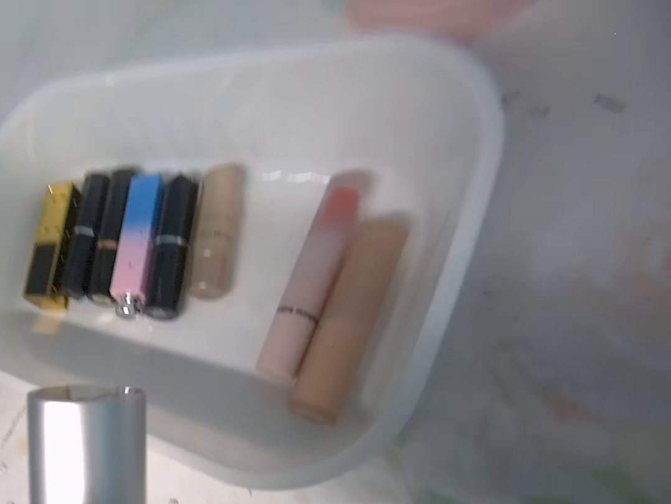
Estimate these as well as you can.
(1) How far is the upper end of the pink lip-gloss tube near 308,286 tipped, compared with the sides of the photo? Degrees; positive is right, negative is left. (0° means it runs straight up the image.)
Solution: 21
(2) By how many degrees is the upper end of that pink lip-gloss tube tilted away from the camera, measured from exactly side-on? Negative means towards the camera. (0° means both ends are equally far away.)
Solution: 20
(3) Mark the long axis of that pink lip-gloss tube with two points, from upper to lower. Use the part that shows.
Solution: 350,178 and 272,379
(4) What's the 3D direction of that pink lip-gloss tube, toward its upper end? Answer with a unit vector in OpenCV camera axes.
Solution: [0.27, -0.87, 0.40]
